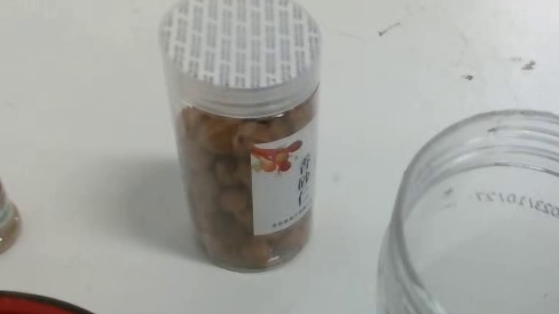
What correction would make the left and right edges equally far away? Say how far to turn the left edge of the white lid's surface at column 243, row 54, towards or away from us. Turn it towards us by 3°.
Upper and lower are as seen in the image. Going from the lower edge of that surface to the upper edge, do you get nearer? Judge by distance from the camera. No.
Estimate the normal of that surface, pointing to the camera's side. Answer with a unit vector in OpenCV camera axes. [0.00, -0.67, -0.74]
